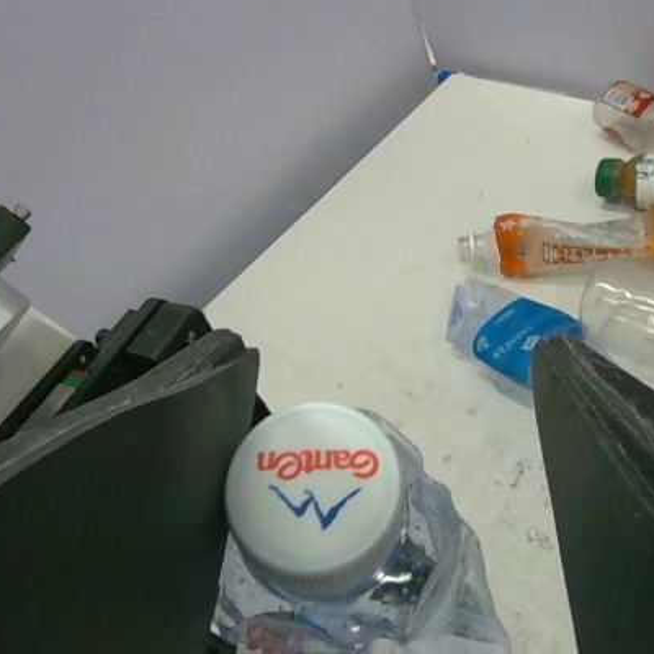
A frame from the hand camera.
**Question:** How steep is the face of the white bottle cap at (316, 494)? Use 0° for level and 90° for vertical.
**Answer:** 21°

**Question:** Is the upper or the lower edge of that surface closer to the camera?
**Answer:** lower

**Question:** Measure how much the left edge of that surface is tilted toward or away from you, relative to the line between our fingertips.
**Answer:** 0°

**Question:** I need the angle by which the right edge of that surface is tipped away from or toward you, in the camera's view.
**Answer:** 6° toward

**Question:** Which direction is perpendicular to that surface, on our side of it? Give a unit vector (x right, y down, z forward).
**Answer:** (-0.08, -0.49, -0.87)

